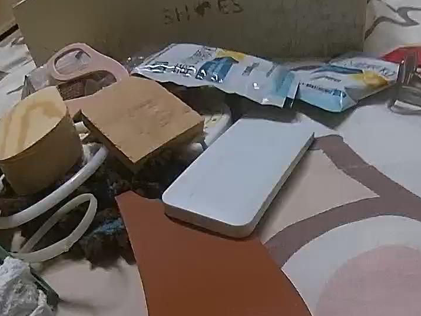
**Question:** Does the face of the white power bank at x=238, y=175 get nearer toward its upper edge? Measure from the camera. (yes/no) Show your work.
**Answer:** Normal (right, down, forward): [-0.03, -0.81, -0.59]
Result: no

